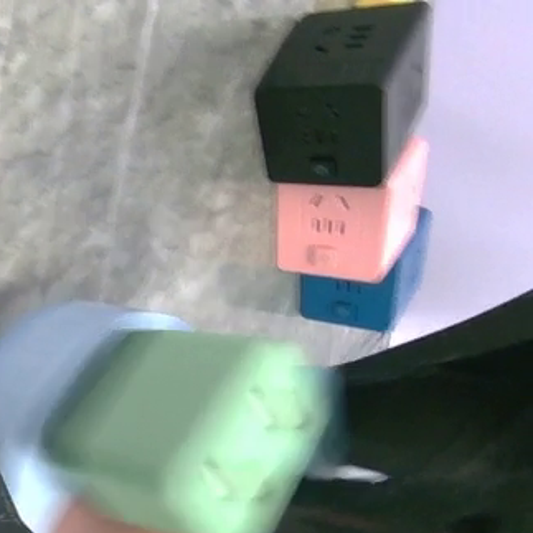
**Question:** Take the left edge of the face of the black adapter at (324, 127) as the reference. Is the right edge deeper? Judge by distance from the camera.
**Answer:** no

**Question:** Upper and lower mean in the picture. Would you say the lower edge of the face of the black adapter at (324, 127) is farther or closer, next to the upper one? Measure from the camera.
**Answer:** farther

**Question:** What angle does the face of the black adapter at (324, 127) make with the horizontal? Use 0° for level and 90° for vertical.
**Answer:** 90 degrees

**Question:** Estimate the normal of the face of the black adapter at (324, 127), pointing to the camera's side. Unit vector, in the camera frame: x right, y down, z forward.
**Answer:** x=-0.36, y=0.69, z=-0.63

